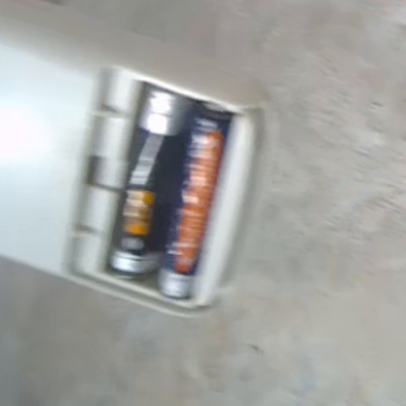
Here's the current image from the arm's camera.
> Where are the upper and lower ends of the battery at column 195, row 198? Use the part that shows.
column 215, row 105 and column 173, row 299
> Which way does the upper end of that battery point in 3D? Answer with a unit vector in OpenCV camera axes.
[0.15, -0.84, -0.52]
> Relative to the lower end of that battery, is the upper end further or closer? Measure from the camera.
Closer
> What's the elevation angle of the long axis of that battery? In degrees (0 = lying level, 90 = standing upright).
10°
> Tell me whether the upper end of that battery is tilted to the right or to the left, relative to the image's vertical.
Right
